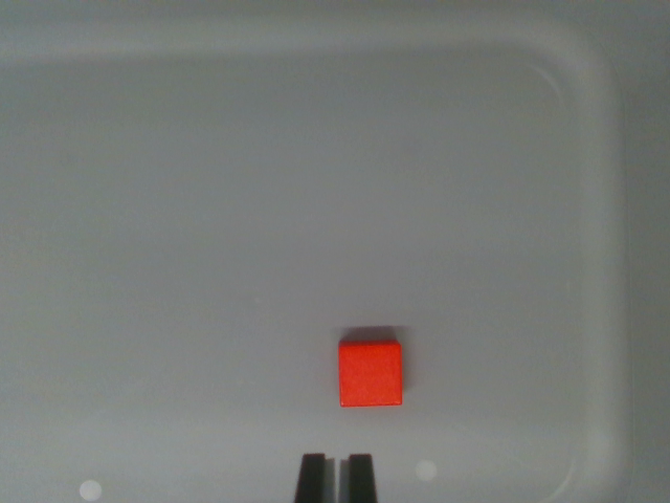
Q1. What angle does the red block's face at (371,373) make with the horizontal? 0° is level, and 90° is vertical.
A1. 5°

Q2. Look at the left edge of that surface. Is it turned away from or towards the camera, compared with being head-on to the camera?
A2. towards

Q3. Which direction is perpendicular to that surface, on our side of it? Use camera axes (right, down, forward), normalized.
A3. x=0.08, y=-0.02, z=-1.00

